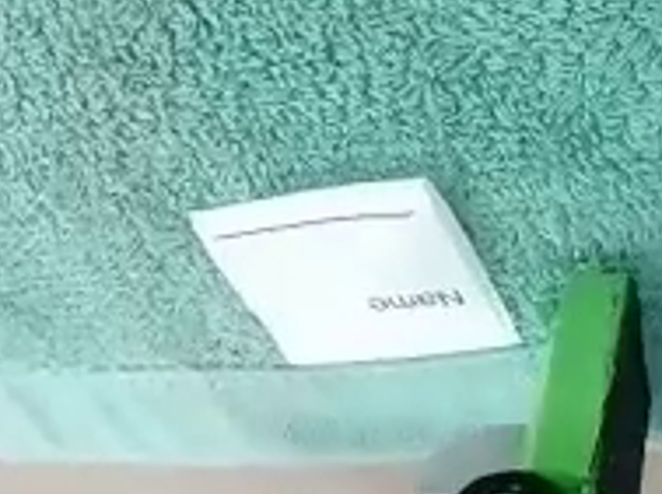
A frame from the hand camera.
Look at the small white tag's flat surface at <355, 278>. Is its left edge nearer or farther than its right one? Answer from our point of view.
farther

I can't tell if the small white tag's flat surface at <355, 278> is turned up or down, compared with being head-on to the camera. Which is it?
down

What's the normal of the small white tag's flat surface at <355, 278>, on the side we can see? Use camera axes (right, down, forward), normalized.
(-0.32, 0.52, -0.80)

